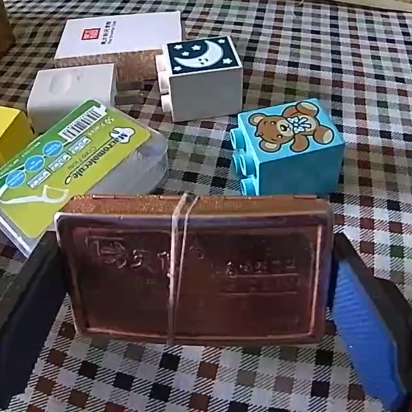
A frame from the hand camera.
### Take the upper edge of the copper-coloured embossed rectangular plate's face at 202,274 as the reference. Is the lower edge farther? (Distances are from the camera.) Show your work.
Normal (right, down, forward): x=-0.08, y=0.28, z=-0.96
Result: Yep.

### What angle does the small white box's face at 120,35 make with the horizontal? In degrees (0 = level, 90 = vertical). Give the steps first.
Normal (right, down, forward): x=-0.03, y=-0.47, z=-0.88
Up: x=-0.03, y=-0.56, z=-0.82
Result: 6°.

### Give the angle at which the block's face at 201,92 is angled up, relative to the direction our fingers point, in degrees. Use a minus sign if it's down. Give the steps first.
Normal (right, down, forward): x=0.18, y=0.77, z=-0.62
Fingers: x=-0.03, y=-0.43, z=0.90
Result: -25

